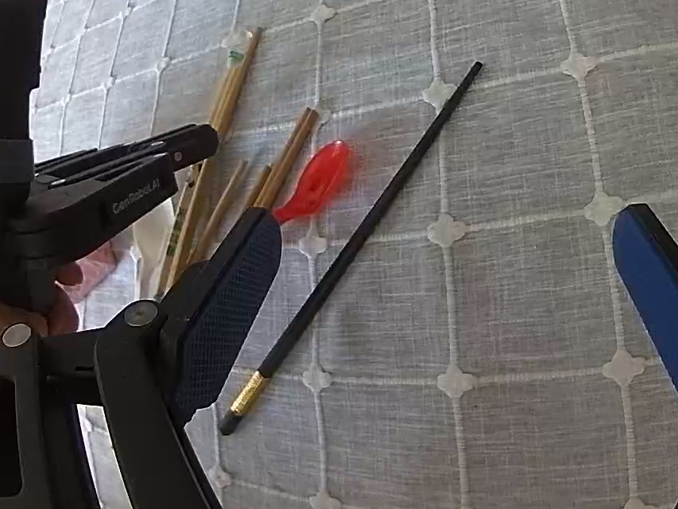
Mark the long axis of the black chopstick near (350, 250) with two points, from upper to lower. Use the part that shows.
(480, 62) and (221, 433)
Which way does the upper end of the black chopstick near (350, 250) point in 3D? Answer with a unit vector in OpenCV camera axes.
[0.56, -0.80, -0.21]
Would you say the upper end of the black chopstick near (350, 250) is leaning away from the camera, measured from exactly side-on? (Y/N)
N
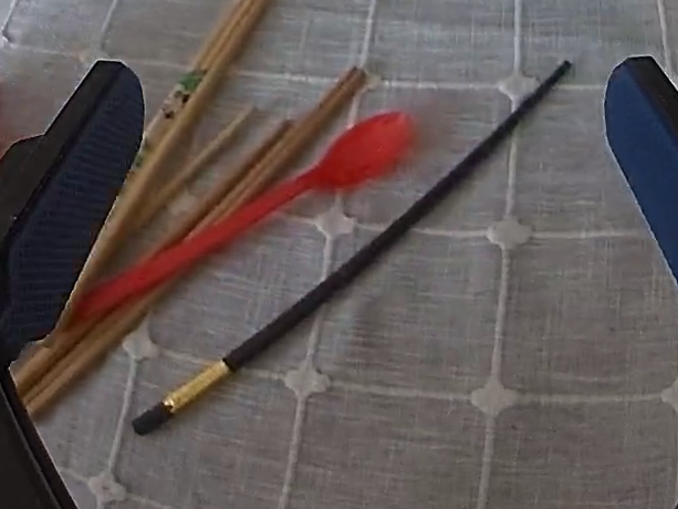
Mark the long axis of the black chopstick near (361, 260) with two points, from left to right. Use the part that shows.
(133, 430) and (569, 61)
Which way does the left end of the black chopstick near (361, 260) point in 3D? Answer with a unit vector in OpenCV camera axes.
[-0.75, 0.66, -0.04]
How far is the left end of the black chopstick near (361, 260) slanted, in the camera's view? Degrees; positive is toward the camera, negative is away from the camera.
4
